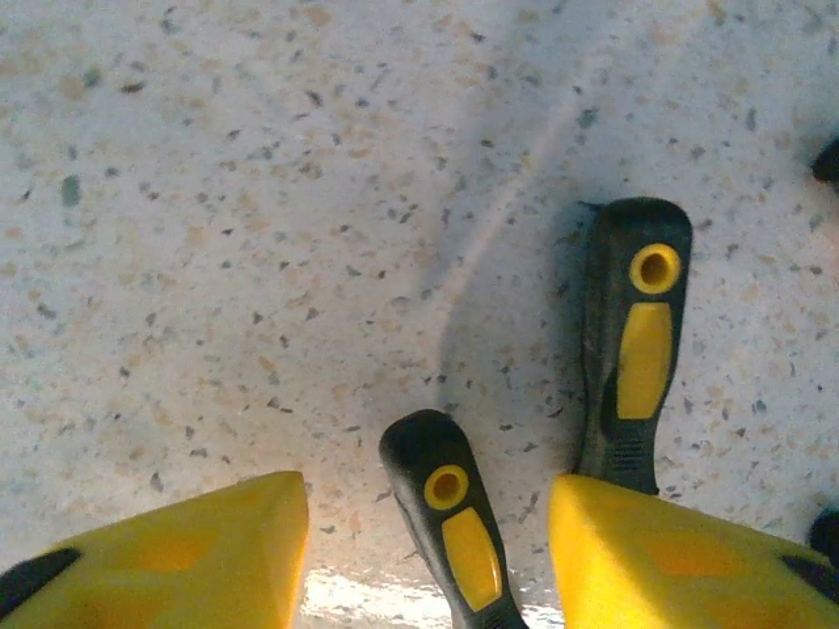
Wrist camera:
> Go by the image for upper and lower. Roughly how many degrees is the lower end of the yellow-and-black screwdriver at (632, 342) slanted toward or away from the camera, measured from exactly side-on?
18 degrees away from the camera
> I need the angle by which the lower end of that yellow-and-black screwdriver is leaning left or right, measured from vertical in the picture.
6 degrees left
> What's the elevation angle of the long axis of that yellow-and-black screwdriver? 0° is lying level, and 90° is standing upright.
5 degrees
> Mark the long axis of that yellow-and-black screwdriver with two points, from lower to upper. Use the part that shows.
(617, 487) and (646, 198)
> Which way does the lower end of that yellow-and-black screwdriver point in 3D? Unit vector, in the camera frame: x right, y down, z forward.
(0.01, 0.97, 0.26)
